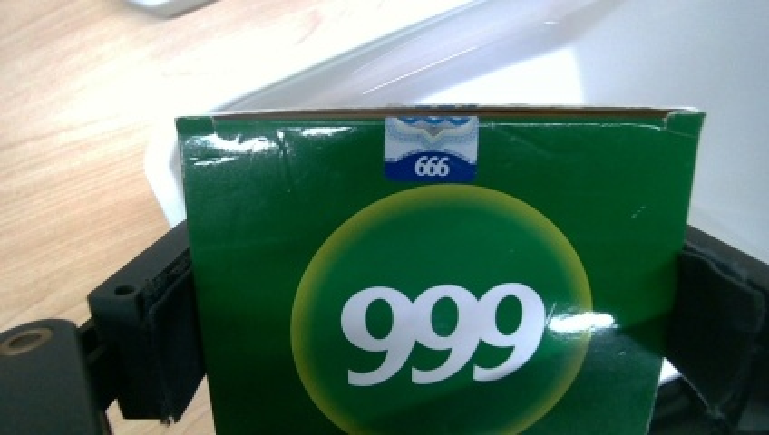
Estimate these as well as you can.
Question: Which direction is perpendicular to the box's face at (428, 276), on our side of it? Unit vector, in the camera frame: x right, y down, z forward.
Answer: [0.03, 0.23, -0.97]

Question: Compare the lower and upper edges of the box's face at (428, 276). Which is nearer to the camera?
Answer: the upper edge

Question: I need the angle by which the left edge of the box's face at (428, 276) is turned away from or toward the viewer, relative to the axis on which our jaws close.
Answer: 2° toward the viewer

